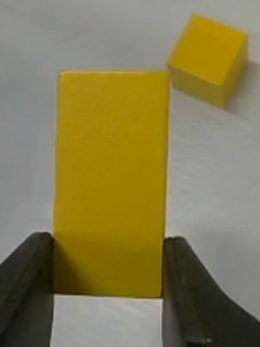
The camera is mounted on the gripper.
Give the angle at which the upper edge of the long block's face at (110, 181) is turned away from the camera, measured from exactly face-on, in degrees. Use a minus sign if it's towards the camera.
3

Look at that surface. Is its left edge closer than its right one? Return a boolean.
false

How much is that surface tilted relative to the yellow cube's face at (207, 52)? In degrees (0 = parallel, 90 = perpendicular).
13 degrees

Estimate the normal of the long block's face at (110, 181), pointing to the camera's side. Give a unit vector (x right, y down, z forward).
x=-0.11, y=-0.07, z=-0.99

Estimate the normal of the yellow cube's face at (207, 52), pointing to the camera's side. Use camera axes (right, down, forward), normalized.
x=-0.19, y=-0.28, z=-0.94

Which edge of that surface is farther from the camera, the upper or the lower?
the upper edge

